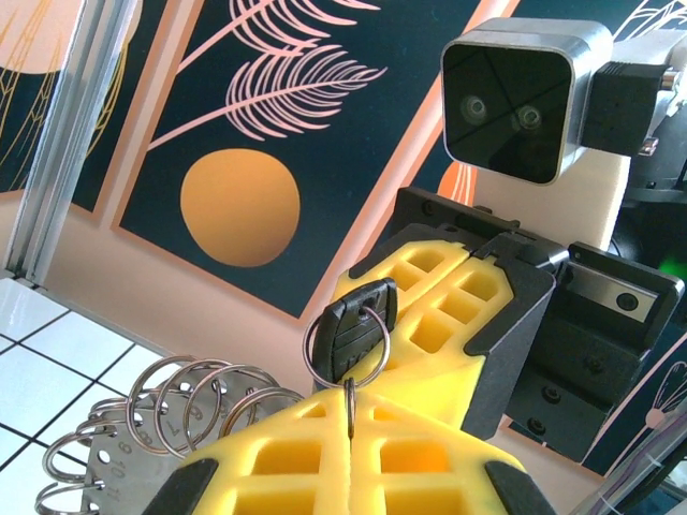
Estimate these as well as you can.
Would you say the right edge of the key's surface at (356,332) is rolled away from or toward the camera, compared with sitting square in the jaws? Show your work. Normal (right, down, forward): x=0.69, y=0.34, z=-0.64
Line between the fingertips: x=1.00, y=0.00, z=0.00
Result: away
